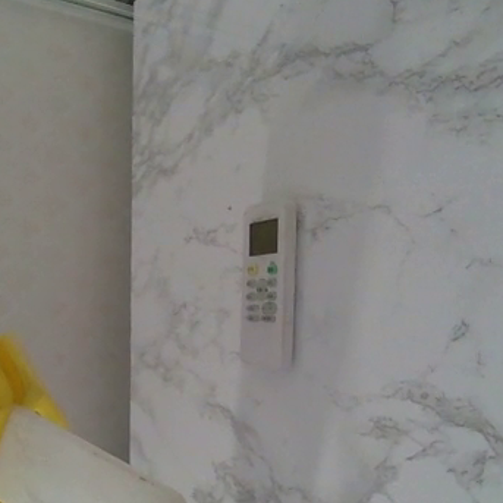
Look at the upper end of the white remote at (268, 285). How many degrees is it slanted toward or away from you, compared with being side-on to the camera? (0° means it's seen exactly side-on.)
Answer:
away from me by 3°
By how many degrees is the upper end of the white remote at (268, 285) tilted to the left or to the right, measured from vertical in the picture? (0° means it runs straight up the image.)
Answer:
to the right by 2°
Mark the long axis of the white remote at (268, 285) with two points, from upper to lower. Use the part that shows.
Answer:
(271, 201) and (265, 367)
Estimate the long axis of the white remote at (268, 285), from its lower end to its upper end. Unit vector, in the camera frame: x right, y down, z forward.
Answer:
x=0.03, y=-0.99, z=0.11
